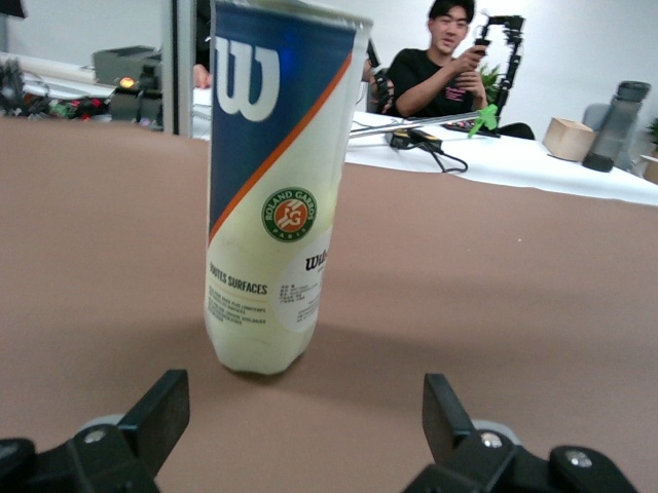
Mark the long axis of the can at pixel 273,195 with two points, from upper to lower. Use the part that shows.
302,2 and 247,372
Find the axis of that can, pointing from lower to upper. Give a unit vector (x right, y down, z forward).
x=0.20, y=-0.87, z=-0.44
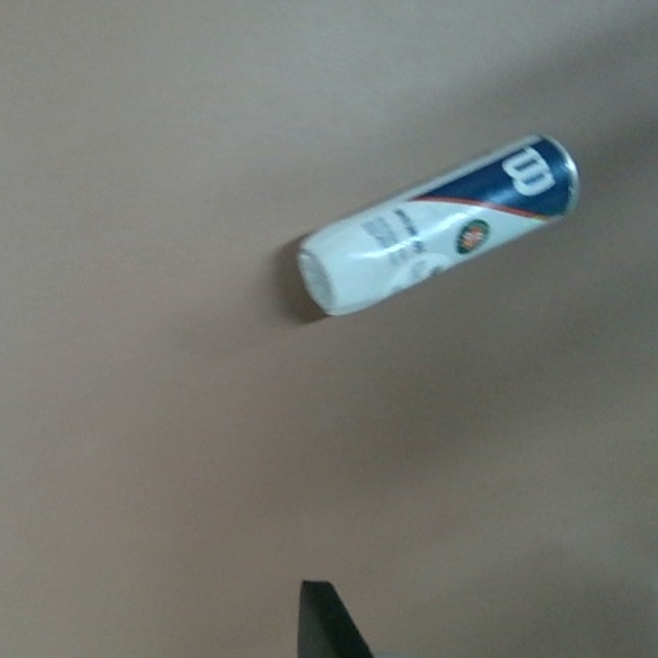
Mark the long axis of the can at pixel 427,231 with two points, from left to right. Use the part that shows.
304,286 and 576,165
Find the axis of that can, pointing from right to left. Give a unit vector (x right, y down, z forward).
x=-0.87, y=0.40, z=-0.28
